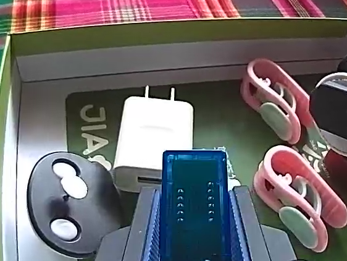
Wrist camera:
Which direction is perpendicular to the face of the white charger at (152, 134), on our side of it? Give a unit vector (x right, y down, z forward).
(0.10, -0.61, -0.79)
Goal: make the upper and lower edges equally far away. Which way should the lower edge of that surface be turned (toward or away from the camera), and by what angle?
turn it 37° away from the camera
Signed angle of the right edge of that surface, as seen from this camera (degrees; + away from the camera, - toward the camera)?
4
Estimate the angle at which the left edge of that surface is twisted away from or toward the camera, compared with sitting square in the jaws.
7° toward
